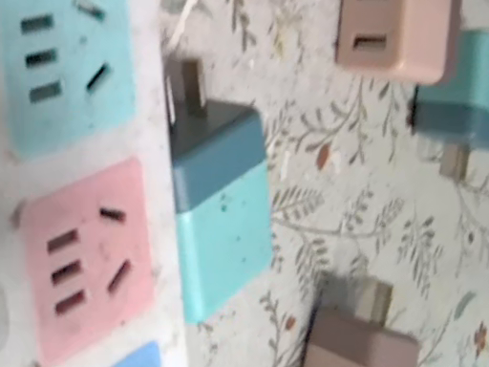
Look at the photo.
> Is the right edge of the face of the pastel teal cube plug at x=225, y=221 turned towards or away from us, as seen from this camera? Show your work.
Normal (right, down, forward): [0.85, 0.16, -0.51]
Result: away from us
